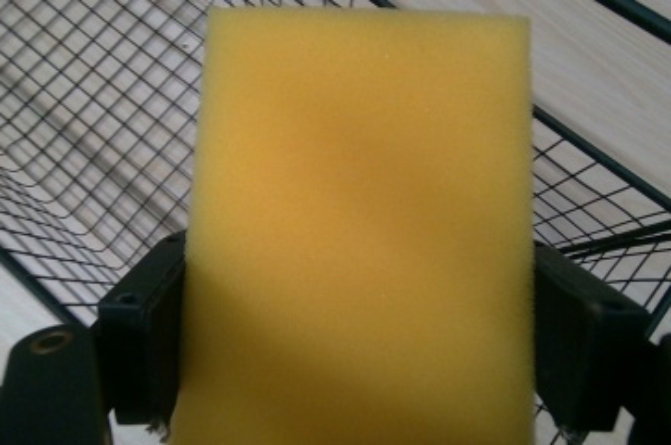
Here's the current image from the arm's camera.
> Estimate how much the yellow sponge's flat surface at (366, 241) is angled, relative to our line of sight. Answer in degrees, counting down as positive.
0
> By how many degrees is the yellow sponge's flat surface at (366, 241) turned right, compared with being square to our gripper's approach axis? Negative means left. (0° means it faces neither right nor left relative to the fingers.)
-2
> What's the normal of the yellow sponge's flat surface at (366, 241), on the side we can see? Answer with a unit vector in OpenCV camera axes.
[0.05, -0.04, -1.00]
